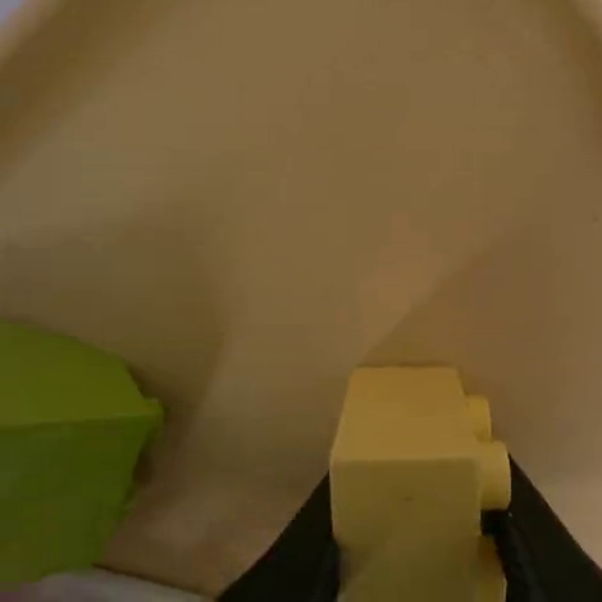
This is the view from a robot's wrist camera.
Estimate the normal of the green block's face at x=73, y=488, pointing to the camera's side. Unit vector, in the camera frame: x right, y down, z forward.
[0.76, 0.40, -0.51]
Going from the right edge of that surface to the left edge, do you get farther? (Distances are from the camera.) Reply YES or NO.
NO
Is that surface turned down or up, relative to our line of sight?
Down.
